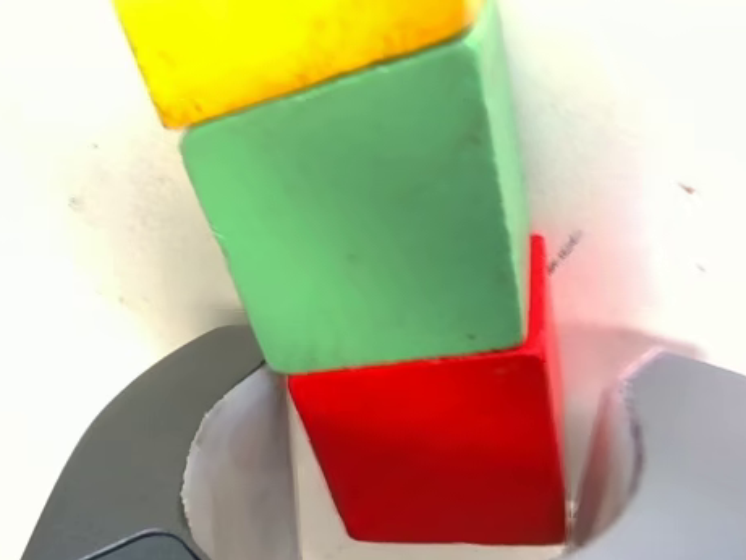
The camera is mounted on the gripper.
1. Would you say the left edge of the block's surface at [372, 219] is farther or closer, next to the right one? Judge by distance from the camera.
Farther.
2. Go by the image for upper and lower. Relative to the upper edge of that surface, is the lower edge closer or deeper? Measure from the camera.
Deeper.
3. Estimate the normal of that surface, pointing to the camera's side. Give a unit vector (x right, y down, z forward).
(-0.14, 0.43, -0.89)
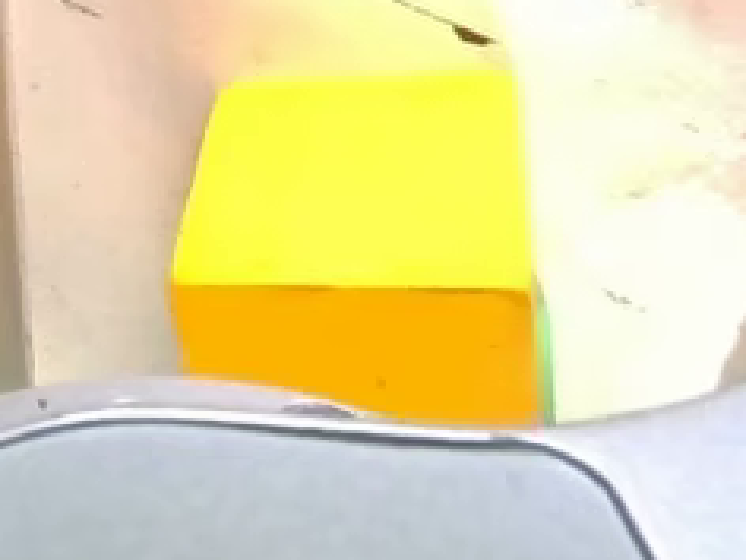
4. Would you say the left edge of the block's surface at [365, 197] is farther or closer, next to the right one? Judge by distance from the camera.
Farther.
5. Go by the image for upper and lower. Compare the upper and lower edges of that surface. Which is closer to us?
Lower.
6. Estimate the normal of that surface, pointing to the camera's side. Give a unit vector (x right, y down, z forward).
(-0.11, -0.71, -0.69)
